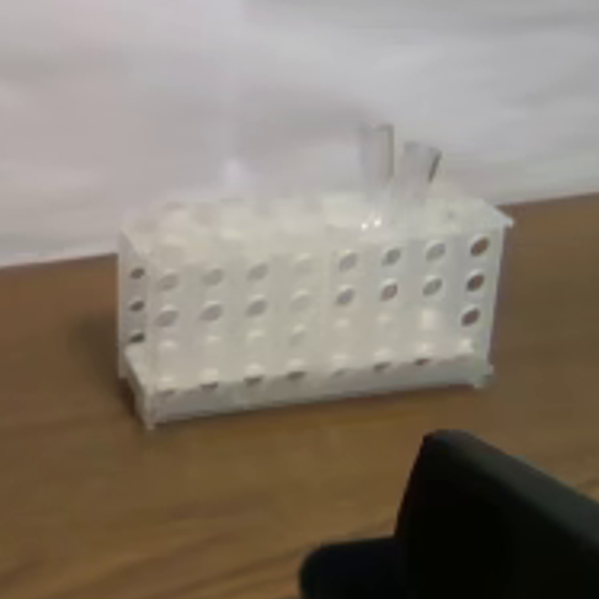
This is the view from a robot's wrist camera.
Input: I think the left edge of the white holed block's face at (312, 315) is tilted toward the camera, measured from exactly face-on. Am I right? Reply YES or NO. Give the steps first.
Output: Normal (right, down, forward): x=0.40, y=0.45, z=-0.80
Result: YES
